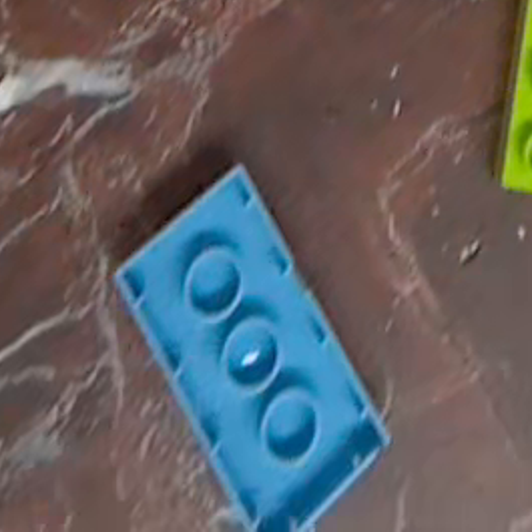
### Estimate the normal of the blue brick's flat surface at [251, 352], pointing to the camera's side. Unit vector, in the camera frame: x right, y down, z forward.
[0.10, 0.11, -0.99]

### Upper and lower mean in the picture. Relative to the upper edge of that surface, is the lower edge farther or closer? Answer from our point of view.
Farther.

